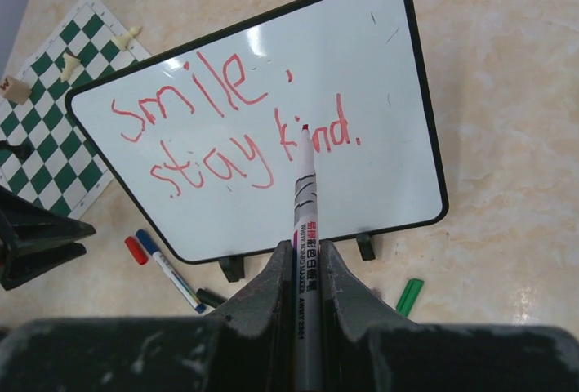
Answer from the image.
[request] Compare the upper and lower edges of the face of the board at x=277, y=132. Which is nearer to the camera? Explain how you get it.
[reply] Normal (right, down, forward): x=-0.19, y=0.56, z=-0.81
Result: the upper edge
